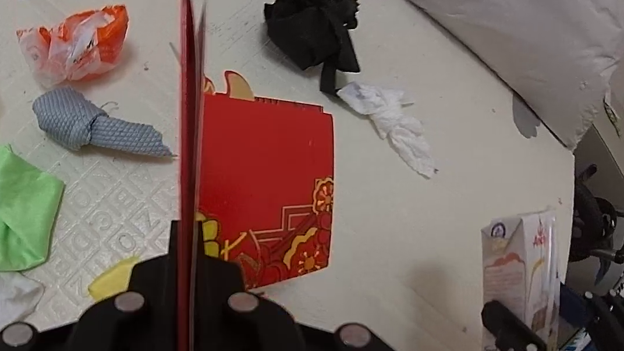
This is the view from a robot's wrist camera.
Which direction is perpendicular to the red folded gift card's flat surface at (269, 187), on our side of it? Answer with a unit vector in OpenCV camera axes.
[0.70, 0.02, -0.71]
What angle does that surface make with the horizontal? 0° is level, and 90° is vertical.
31 deg
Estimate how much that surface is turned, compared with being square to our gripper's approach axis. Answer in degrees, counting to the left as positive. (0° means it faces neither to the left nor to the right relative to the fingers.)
-25
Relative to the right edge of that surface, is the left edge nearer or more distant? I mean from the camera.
nearer
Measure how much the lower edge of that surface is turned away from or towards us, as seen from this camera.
4 deg away
